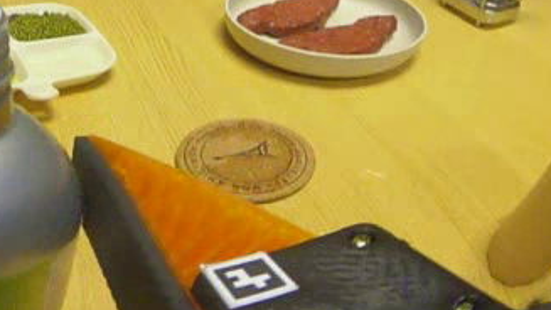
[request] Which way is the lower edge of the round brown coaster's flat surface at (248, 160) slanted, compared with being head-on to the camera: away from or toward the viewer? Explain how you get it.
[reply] Normal (right, down, forward): x=0.16, y=-0.74, z=-0.66
Result: Toward the viewer
